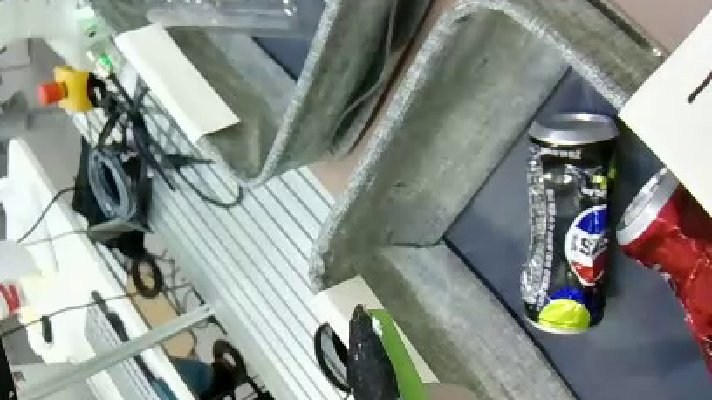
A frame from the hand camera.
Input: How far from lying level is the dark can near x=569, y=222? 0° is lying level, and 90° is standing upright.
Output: 2°.
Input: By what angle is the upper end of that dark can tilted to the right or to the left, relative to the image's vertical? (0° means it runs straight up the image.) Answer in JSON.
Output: {"direction": "right", "degrees": 2}
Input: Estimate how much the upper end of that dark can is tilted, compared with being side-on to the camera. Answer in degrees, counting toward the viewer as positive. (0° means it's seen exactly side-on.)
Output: 18
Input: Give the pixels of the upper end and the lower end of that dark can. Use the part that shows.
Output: x=569, y=112 and x=560, y=332
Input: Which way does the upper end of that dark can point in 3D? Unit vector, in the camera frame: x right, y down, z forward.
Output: [-0.06, -0.96, -0.26]
